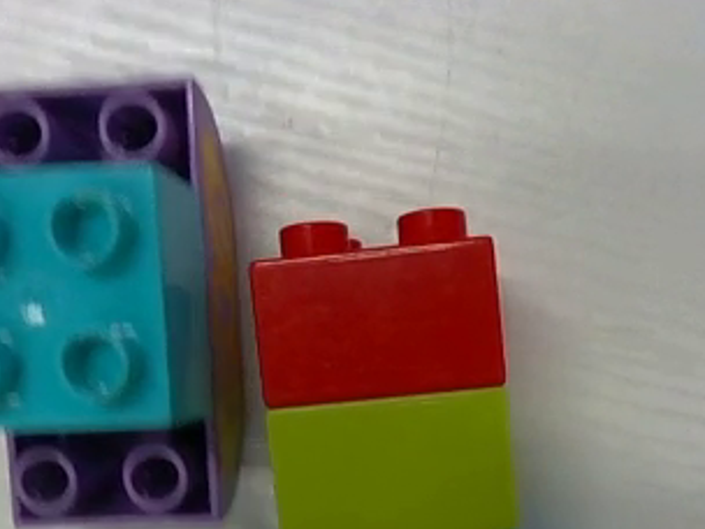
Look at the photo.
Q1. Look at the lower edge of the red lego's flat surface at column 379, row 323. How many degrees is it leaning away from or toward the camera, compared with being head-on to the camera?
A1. Toward the camera by 6 degrees

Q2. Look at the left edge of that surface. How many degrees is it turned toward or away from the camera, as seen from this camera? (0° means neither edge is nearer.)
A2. Away from the camera by 5 degrees

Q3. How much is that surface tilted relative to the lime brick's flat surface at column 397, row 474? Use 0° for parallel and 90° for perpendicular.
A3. 1 degree

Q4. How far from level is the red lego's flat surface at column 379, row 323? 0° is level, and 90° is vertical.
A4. 3 degrees

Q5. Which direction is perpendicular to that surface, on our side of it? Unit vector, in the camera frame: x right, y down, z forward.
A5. [-0.11, -0.16, -0.98]

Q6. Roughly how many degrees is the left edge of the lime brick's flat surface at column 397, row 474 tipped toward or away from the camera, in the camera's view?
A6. Away from the camera by 4 degrees

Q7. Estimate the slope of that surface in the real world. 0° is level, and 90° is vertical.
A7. 2 degrees

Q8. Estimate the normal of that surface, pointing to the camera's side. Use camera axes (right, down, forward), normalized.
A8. [-0.12, -0.14, -0.98]

